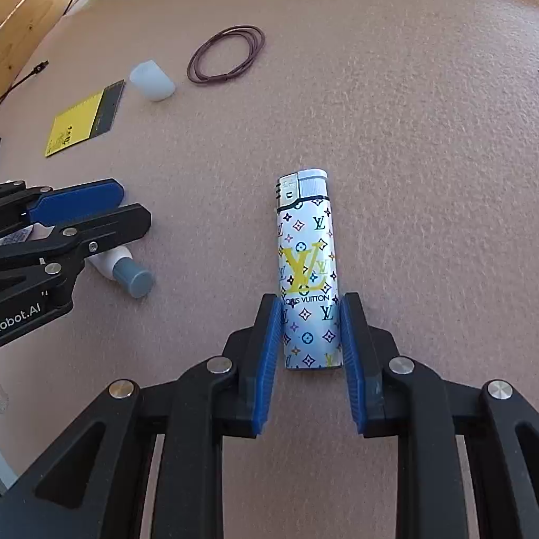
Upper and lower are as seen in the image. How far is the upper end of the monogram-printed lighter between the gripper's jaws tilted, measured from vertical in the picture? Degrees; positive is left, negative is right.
5

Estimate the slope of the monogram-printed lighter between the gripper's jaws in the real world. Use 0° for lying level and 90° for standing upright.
1°

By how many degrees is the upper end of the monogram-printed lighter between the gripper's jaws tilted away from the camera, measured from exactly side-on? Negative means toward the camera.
13

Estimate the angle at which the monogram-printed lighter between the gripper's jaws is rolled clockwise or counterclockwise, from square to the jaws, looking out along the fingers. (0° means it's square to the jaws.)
counterclockwise by 6°

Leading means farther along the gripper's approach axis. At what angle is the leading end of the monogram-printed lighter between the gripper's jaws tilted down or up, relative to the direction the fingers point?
up by 55°

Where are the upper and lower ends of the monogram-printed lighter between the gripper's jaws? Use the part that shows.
(x=297, y=169) and (x=315, y=368)

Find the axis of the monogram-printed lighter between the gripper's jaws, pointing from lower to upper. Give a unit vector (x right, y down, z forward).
(-0.05, -0.98, 0.21)

